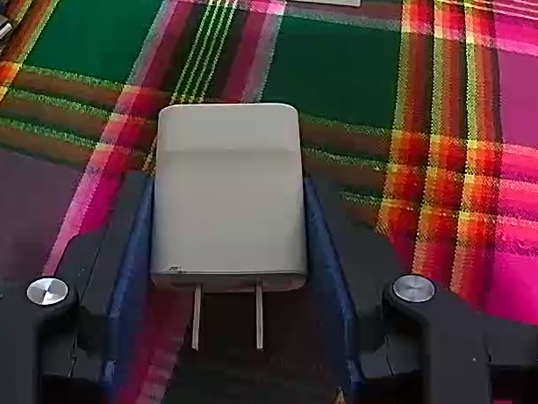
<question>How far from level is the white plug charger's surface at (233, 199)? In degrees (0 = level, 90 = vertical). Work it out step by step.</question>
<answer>Normal (right, down, forward): (0.03, -0.33, -0.94)
Up: (-0.01, -0.39, -0.92)
Result: 4 degrees</answer>
